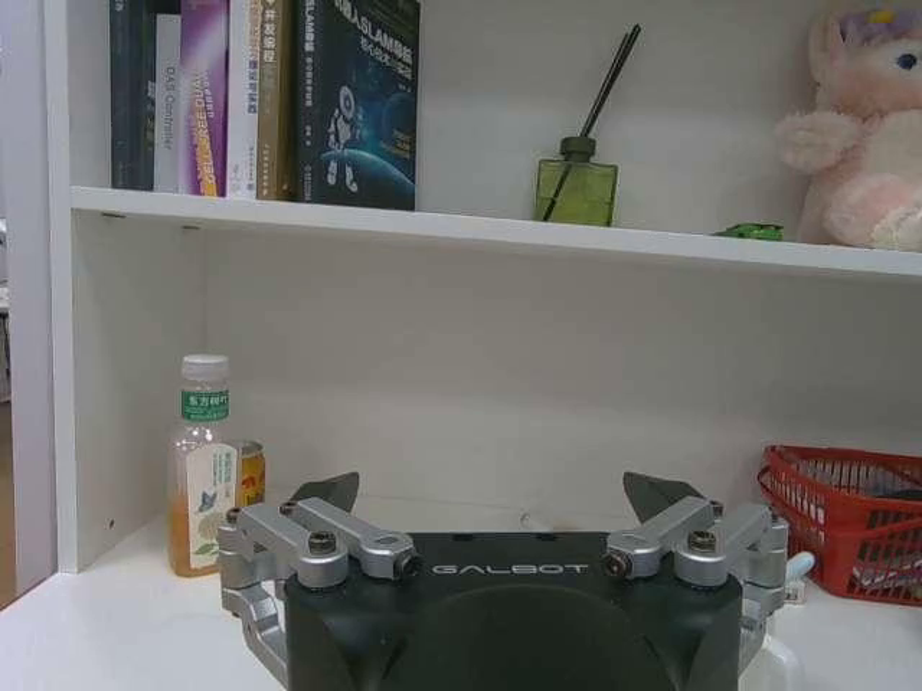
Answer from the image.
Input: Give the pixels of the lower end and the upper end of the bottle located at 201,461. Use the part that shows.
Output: 194,575 and 208,354
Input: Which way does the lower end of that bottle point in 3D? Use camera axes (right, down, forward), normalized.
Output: x=-0.07, y=1.00, z=-0.01
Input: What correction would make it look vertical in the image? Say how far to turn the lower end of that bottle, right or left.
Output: Turn it 4 deg right.
